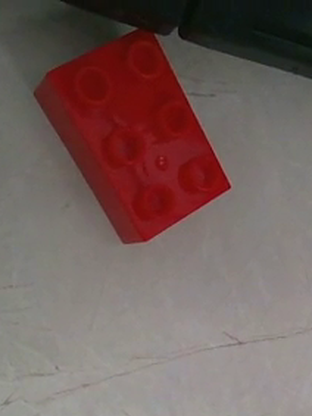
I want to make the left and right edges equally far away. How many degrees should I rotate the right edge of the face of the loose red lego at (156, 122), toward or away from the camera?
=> Turn it 20° toward the camera
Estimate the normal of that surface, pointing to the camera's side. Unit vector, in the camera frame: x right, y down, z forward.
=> x=0.34, y=-0.06, z=-0.94
